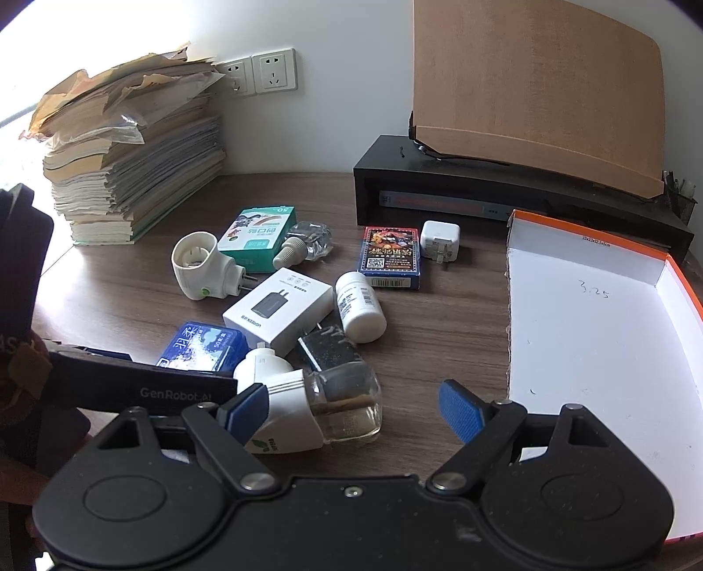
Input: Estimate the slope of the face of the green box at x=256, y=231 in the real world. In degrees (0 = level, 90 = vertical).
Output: 1 deg.
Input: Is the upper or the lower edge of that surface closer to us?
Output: Lower.
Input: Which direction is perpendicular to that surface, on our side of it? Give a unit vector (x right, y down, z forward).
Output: (-0.04, -0.79, -0.62)
